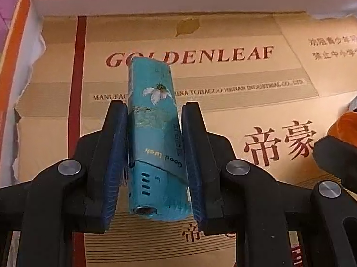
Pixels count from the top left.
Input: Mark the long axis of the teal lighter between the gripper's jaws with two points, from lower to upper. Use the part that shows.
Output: (162,223) and (148,56)
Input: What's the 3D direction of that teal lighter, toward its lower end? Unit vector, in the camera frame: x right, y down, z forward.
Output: x=0.12, y=0.87, z=-0.47
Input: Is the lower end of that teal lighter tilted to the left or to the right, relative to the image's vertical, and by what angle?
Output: right by 5 degrees
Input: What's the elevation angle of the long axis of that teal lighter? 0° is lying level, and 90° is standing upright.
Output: 4 degrees
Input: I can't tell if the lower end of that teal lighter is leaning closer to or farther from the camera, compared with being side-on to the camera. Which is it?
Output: closer
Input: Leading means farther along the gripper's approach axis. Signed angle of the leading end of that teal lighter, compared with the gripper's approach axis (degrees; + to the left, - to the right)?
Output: 5
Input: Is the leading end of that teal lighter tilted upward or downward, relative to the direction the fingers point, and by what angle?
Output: up by 27 degrees
